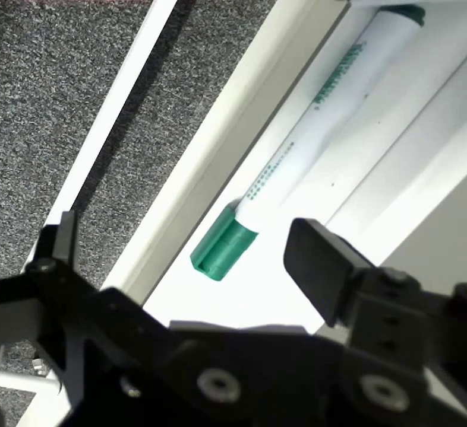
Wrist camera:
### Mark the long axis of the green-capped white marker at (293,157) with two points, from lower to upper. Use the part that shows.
(202,273) and (414,4)

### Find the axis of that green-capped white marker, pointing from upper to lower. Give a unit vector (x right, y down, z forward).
[-0.57, 0.79, 0.24]

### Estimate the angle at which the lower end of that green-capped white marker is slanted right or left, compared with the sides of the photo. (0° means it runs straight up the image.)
38° left.

